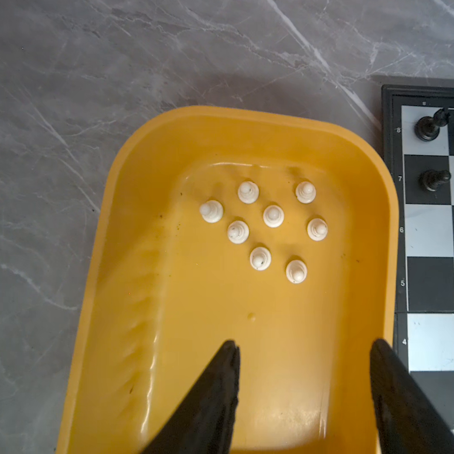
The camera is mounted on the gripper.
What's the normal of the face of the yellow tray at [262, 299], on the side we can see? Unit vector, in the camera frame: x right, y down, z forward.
(-0.20, -0.02, -0.98)

